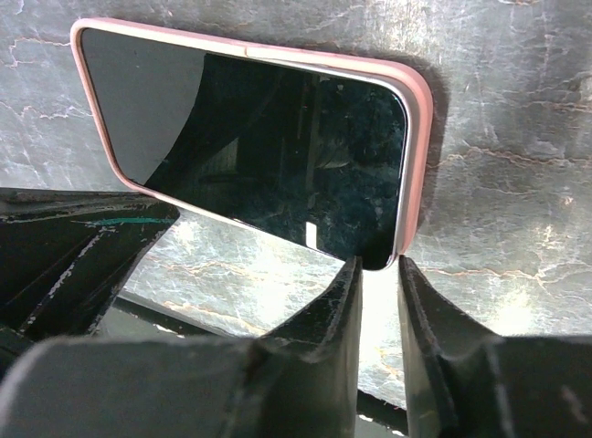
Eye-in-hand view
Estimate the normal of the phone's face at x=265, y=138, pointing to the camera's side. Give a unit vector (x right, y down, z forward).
[-0.54, 0.47, -0.69]
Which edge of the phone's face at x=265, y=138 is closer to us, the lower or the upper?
upper
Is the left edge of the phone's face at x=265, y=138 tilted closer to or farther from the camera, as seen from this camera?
farther
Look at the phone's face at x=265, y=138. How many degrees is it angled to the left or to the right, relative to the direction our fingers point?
24° left
